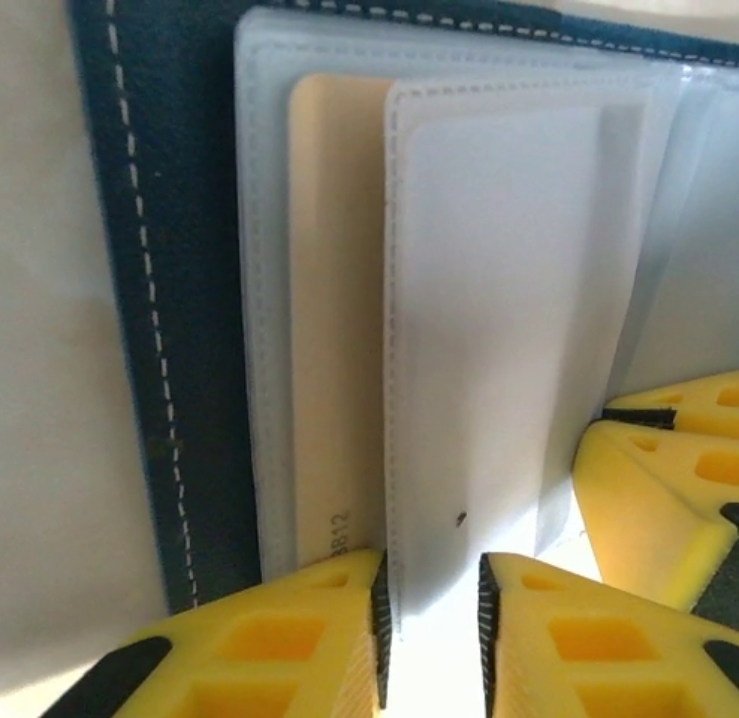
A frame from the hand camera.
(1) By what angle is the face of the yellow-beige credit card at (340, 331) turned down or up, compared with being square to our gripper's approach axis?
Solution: Down by 4 deg.
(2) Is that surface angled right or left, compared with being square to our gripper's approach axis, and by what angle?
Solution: Right by 35 deg.
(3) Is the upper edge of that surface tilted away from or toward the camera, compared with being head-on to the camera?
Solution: Toward.
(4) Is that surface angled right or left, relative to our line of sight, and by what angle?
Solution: Right by 29 deg.
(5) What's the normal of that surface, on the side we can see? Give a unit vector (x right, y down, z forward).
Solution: (0.48, 0.41, -0.77)
